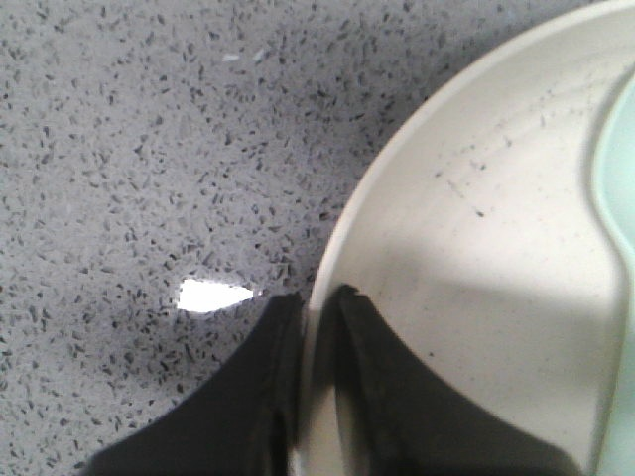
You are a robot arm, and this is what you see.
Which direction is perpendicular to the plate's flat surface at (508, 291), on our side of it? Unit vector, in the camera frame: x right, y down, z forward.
(-0.04, 0.09, -1.00)

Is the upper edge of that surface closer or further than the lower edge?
closer

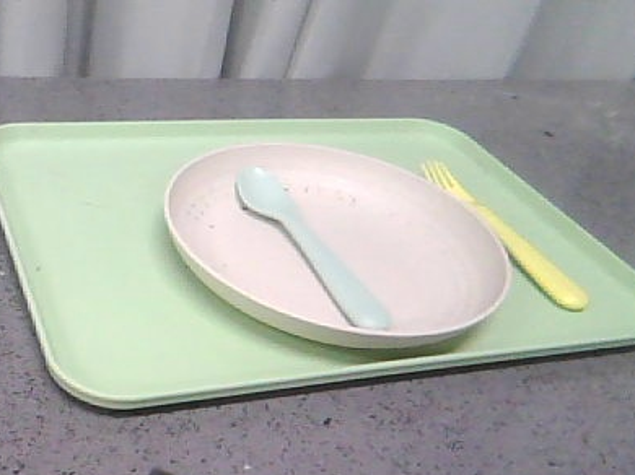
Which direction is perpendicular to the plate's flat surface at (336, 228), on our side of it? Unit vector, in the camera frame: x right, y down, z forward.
(0.24, -0.83, -0.50)

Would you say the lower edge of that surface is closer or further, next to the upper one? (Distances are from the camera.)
closer

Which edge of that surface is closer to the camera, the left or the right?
left

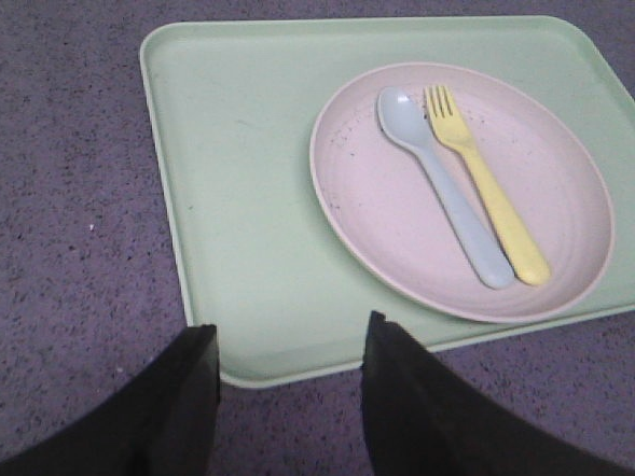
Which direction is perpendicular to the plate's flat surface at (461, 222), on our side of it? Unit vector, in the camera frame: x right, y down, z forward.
(0.13, -0.47, -0.87)

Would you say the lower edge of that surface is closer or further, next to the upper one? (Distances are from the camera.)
closer

